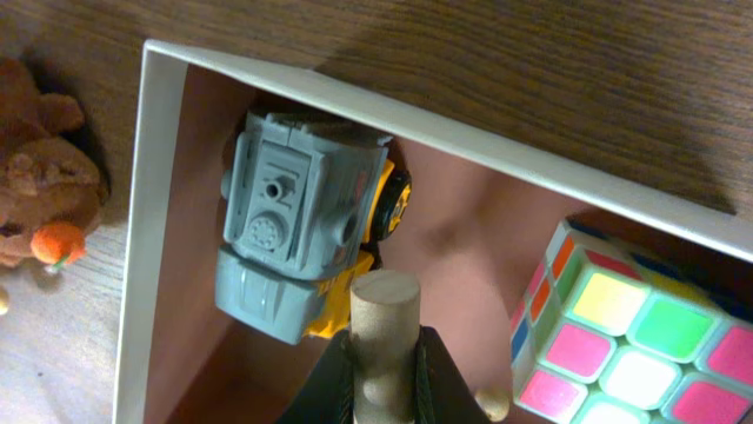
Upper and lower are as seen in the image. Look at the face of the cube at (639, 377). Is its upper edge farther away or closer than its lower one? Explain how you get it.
Normal (right, down, forward): [-0.32, 0.24, -0.92]
Result: closer

